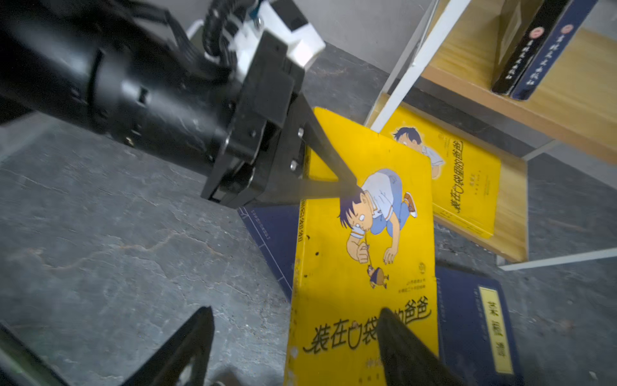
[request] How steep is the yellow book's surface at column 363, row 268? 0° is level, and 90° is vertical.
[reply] 22 degrees
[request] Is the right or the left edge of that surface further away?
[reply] the right edge
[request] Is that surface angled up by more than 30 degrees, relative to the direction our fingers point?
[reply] yep
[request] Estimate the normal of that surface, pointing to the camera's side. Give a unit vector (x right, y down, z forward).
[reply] (0.46, -0.21, -0.86)
